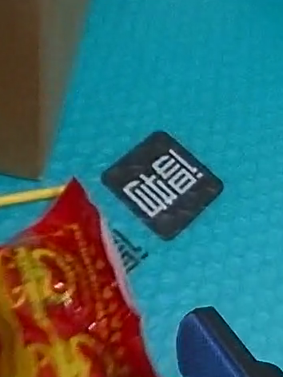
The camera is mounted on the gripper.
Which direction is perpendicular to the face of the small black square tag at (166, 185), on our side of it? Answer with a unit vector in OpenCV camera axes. (0.19, -0.51, -0.84)
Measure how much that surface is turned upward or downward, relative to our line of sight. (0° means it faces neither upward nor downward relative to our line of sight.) up by 32 degrees
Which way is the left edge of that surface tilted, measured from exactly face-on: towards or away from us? towards
